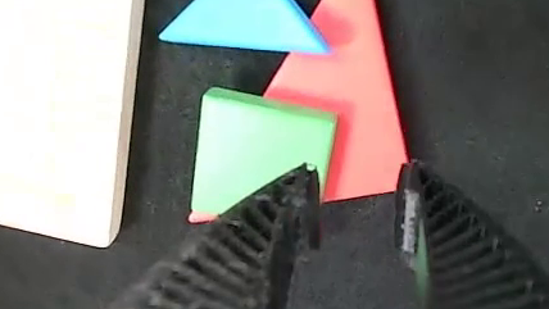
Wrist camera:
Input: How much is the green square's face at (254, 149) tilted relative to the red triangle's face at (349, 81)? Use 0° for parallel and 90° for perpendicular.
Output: 1°
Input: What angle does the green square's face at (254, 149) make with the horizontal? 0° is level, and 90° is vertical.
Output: 3°
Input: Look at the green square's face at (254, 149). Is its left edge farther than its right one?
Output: yes
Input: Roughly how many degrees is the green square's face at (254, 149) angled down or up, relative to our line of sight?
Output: down by 23°
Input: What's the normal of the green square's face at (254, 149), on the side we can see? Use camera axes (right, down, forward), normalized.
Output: [-0.21, 0.39, -0.90]
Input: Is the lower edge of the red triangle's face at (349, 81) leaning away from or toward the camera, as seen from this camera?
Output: away from the camera
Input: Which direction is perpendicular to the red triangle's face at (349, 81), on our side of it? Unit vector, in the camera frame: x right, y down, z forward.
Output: [-0.19, 0.40, -0.90]
